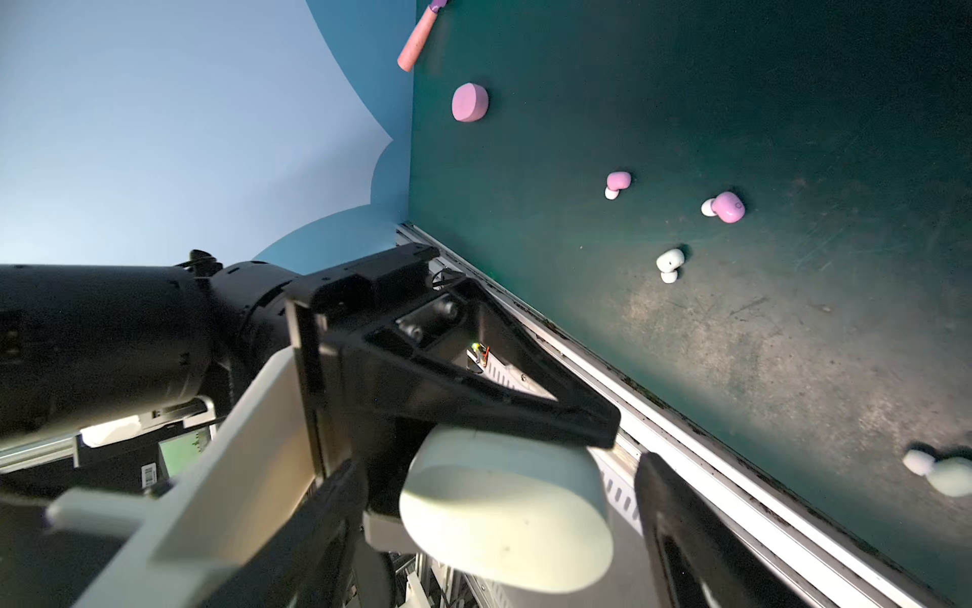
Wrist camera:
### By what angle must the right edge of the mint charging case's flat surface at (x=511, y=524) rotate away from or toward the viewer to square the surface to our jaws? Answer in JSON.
{"turn": "away", "degrees": 14}

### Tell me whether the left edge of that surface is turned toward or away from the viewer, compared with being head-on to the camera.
Away.

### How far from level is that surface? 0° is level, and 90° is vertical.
39 deg.

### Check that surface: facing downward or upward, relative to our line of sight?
Down.

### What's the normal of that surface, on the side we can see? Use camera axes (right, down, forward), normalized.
x=-0.24, y=0.31, z=-0.92

